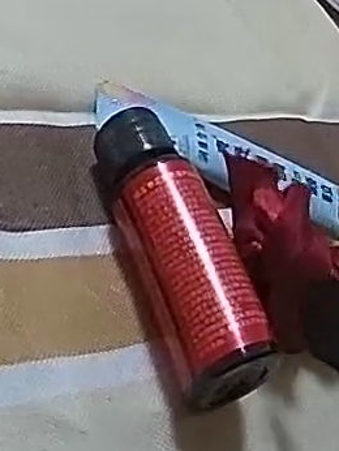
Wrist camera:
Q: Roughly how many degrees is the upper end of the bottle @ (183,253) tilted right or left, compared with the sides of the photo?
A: 24 deg left
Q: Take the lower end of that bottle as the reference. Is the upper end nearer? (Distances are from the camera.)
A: no
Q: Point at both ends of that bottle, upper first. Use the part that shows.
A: (114,113) and (239,398)
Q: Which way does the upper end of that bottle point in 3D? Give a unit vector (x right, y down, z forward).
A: [-0.41, -0.77, 0.49]
